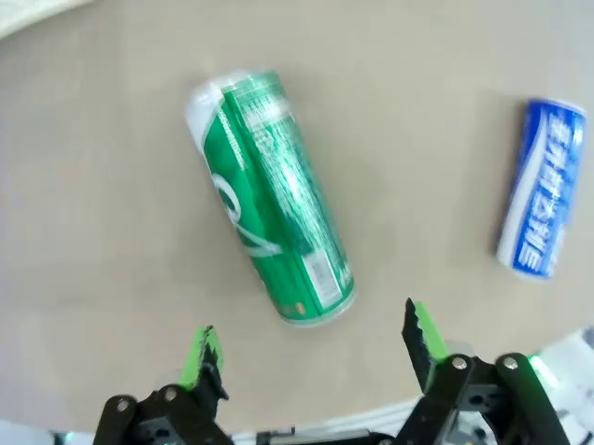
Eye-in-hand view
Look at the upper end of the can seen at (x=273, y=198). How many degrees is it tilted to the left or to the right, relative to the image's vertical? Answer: left by 22 deg
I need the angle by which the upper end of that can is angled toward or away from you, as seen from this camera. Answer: toward by 16 deg
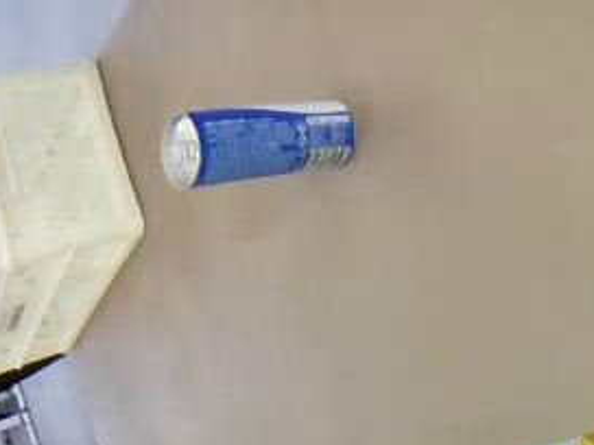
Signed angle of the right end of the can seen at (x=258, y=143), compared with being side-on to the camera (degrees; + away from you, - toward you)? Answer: 29
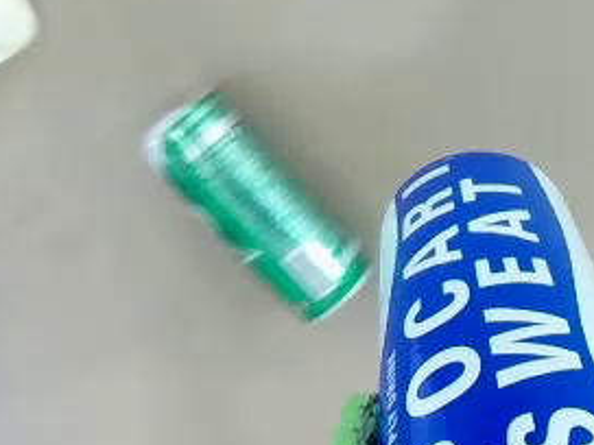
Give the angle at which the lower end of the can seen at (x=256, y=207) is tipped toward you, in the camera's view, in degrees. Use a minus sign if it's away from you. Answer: -7
